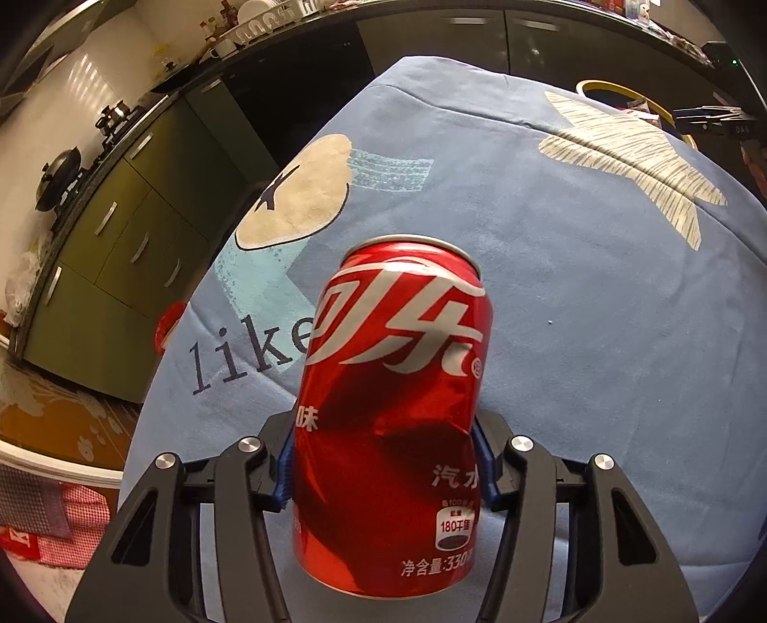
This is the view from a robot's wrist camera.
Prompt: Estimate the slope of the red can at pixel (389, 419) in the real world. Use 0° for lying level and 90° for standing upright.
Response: 10 degrees

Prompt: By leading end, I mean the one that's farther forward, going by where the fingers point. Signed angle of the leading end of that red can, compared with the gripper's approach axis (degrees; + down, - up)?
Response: -62

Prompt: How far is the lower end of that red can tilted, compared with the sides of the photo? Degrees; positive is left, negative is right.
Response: 4

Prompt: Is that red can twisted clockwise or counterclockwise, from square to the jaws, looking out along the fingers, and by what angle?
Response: clockwise by 4 degrees

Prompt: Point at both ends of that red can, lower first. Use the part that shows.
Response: (376, 597) and (398, 235)

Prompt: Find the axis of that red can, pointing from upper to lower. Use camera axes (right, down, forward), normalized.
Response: x=-0.06, y=0.97, z=-0.23

